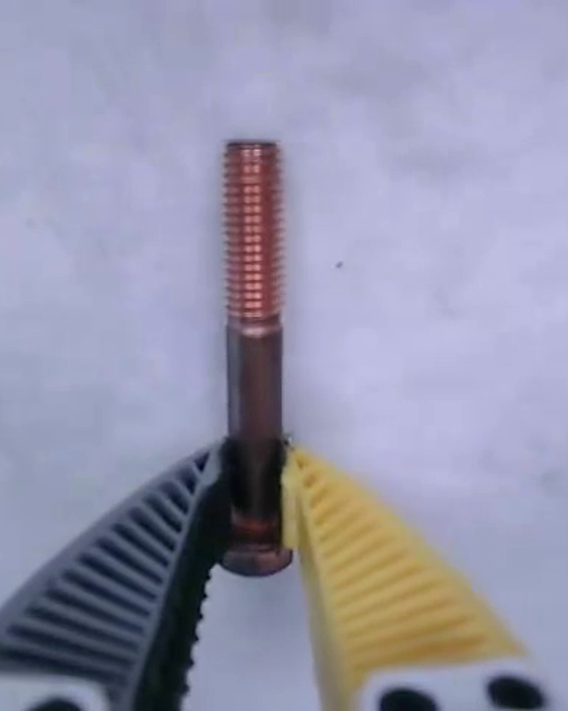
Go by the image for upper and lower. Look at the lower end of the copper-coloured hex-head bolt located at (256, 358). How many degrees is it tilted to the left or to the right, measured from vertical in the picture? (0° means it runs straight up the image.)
0°

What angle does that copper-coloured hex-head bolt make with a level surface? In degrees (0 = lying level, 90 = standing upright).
11°

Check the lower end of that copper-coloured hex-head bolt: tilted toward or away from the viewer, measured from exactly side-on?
Away

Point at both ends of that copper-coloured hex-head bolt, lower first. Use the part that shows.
(257, 575) and (254, 141)

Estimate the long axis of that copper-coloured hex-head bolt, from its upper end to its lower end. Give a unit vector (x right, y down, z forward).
x=0.00, y=0.98, z=0.19

